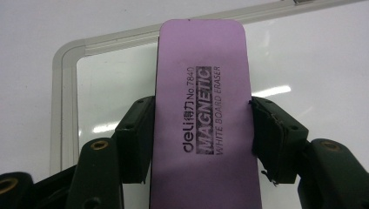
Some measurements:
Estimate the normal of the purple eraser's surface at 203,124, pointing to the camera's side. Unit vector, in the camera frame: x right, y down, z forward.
[-0.01, -0.29, -0.96]
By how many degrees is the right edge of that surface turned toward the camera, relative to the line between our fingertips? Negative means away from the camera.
0
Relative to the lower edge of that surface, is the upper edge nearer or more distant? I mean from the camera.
More distant
